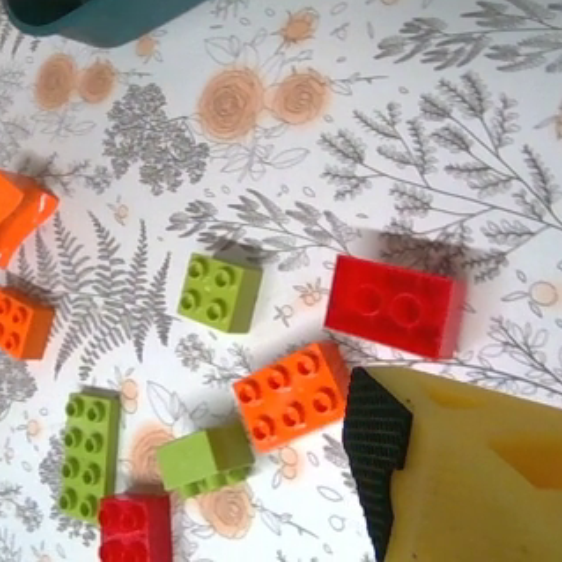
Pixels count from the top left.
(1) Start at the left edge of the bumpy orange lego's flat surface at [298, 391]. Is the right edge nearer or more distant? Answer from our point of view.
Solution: Nearer
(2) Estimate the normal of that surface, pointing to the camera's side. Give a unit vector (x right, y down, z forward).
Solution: (-0.46, -0.05, -0.89)
